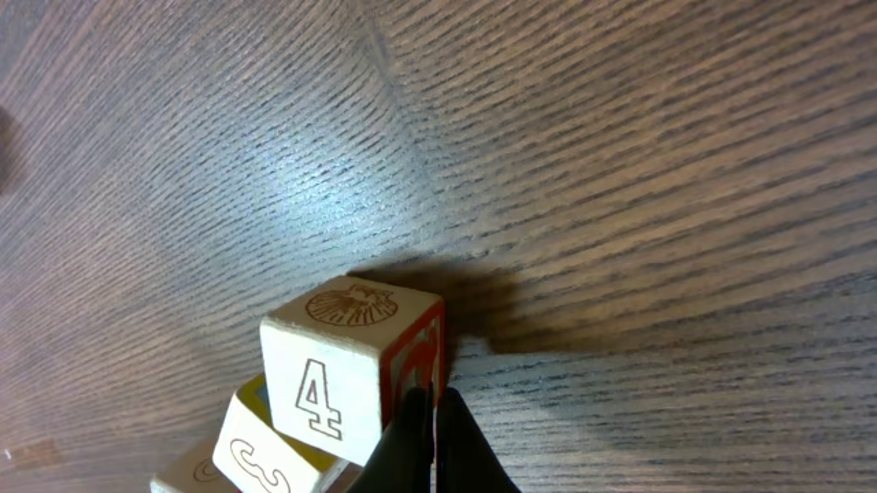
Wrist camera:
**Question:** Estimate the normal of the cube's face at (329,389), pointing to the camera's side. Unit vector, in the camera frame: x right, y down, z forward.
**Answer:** (-0.41, 0.27, -0.87)

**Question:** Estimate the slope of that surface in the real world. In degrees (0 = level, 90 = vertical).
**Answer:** 1°

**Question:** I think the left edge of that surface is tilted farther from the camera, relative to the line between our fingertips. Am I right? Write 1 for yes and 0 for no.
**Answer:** 1

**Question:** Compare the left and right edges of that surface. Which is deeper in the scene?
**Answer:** left

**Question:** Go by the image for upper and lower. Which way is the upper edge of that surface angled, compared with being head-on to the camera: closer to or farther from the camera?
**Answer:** closer

